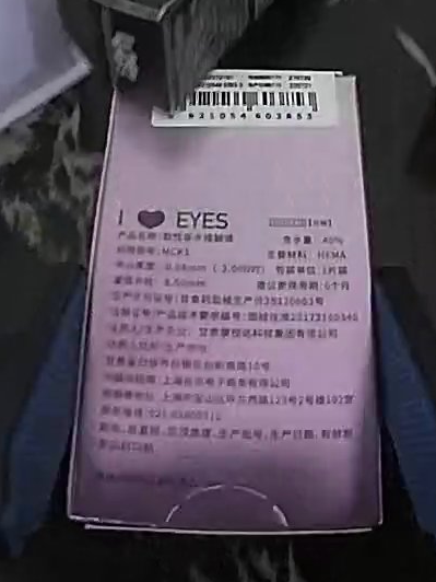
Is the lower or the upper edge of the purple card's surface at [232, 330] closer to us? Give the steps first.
Normal (right, down, forward): x=-0.01, y=-0.29, z=-0.96
Result: The lower edge
